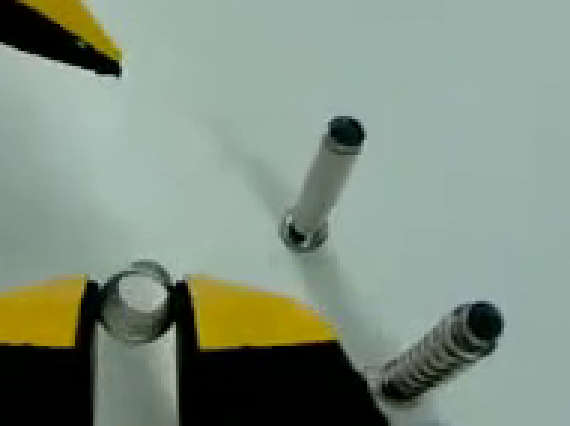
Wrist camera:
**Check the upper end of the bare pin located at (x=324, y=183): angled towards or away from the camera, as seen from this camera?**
Towards.

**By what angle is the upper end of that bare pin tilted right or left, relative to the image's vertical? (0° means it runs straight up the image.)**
Right by 23°.

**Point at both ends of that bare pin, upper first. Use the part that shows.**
(x=351, y=116) and (x=295, y=249)

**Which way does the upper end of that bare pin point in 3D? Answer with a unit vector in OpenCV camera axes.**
x=0.18, y=-0.50, z=-0.85

